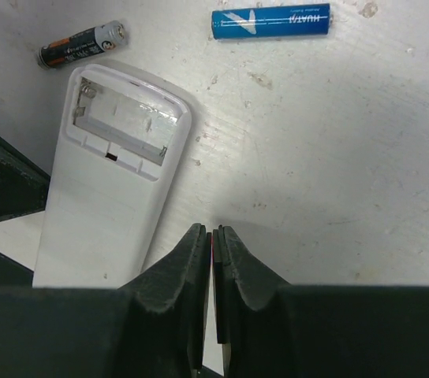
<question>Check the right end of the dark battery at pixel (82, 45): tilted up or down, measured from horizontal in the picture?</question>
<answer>up</answer>
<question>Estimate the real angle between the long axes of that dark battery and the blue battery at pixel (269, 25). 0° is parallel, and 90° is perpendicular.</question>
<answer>14°</answer>
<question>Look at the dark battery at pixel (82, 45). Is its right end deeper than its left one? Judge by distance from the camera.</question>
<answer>no</answer>
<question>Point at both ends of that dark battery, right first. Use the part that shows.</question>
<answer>(125, 31) and (37, 61)</answer>
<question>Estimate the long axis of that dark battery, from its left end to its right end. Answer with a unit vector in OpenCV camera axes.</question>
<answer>(0.94, -0.15, -0.31)</answer>
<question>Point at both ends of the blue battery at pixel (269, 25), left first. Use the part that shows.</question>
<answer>(211, 26) and (329, 23)</answer>
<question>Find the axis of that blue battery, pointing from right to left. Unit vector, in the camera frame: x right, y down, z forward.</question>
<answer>(-0.97, -0.09, 0.24)</answer>
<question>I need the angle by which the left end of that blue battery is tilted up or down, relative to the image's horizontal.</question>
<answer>1° down</answer>
